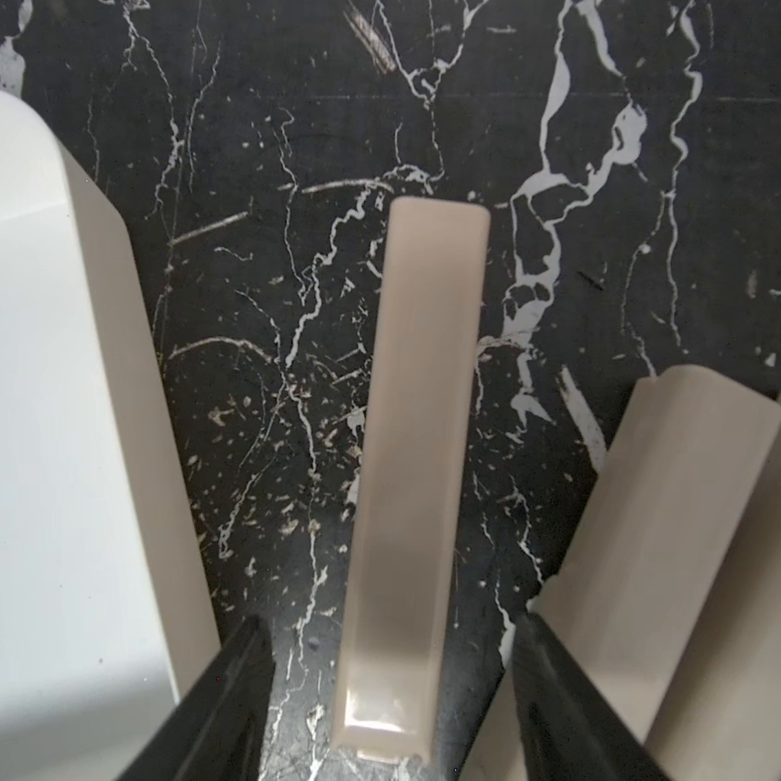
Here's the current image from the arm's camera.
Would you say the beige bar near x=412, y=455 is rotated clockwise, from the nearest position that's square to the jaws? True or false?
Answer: True
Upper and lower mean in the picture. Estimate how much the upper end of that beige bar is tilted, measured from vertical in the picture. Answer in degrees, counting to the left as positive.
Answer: -7
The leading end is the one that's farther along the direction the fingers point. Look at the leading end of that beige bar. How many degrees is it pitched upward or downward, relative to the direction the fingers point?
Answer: 61° up
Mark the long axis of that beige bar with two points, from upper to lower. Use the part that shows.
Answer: x=445, y=200 and x=372, y=757
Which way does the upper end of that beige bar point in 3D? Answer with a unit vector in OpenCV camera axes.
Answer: [0.14, -0.99, 0.00]
